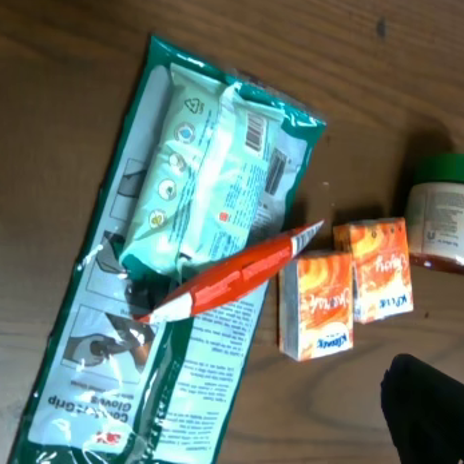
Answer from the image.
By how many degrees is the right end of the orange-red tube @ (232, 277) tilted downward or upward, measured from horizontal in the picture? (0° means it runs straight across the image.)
29 degrees up
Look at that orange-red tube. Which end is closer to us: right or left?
Left
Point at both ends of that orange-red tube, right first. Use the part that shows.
(326, 225) and (141, 328)
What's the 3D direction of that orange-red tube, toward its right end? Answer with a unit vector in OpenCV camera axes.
(0.80, -0.41, 0.44)
